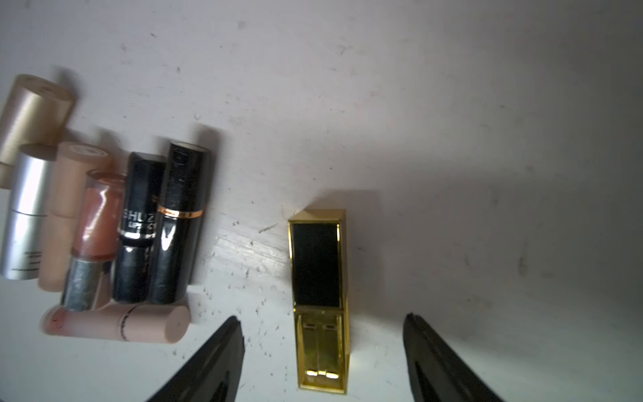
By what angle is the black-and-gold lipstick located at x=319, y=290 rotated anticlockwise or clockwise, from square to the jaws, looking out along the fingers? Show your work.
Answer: Ends: upper x=314, y=209; lower x=327, y=394
Axis, lower to upper (right, down, forward): x=-0.07, y=-0.98, z=-0.17
Fingers: x=0.01, y=-0.45, z=0.89
Result: 4° anticlockwise
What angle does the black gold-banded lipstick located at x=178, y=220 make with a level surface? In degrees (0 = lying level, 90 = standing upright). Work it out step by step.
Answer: Ends: lower x=165, y=303; upper x=190, y=144
Axis, upper to lower (right, down, forward): x=-0.27, y=0.94, z=0.19
Up: x=-0.18, y=0.15, z=-0.97
Result: 0°
